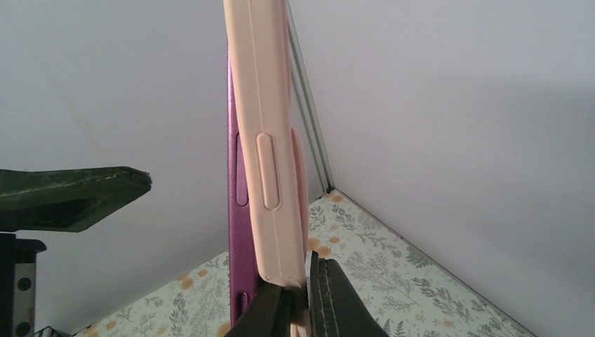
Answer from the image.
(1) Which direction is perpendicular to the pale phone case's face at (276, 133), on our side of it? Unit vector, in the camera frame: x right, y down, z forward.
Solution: x=0.05, y=0.18, z=-0.98
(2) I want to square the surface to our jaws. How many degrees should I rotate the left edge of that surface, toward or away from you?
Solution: Turn it 5° away from me.
